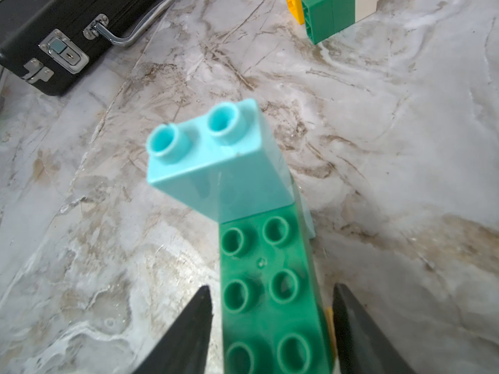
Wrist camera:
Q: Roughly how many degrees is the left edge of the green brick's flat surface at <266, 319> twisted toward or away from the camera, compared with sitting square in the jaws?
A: Away by 18°.
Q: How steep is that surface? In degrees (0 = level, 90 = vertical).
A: 3°.
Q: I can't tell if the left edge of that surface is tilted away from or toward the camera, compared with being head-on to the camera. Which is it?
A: Away.
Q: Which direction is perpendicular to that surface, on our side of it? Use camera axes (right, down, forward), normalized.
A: (-0.39, -0.32, -0.86)
